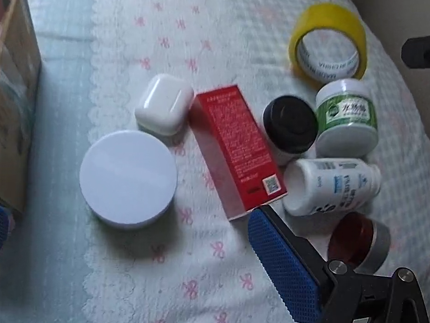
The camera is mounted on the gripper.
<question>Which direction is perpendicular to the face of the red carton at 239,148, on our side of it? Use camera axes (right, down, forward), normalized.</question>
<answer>(0.28, -0.32, -0.91)</answer>
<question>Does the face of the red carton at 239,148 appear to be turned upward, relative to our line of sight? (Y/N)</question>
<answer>Y</answer>
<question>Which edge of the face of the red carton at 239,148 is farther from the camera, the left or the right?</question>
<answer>Right.</answer>
